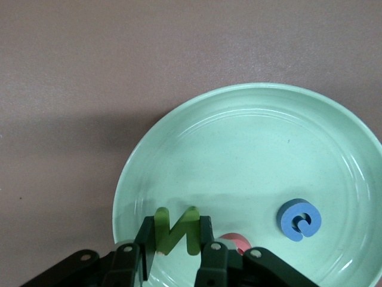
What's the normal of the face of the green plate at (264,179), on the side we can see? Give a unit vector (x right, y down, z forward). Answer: [-0.02, 0.17, -0.99]
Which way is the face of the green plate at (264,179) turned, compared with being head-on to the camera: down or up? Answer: down
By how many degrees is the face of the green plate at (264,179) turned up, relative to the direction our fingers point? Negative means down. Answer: -3
